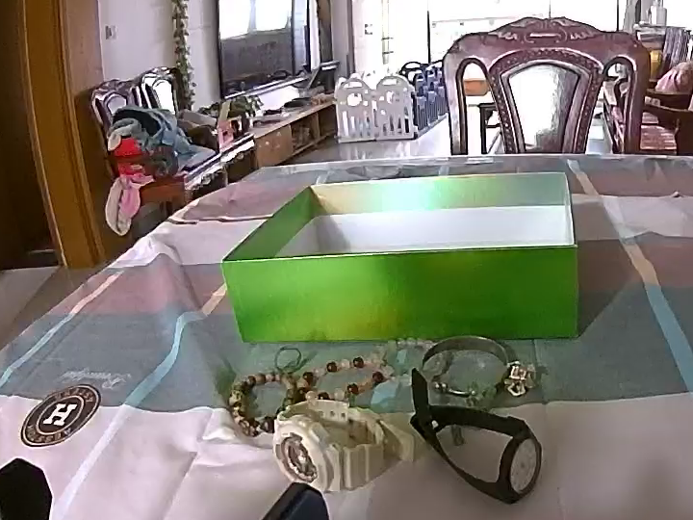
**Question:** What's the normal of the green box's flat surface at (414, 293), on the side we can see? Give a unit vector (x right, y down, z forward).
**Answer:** (-0.28, 0.41, -0.87)

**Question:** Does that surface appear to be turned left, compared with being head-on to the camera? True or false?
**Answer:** true

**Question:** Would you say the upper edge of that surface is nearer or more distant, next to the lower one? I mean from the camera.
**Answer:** nearer

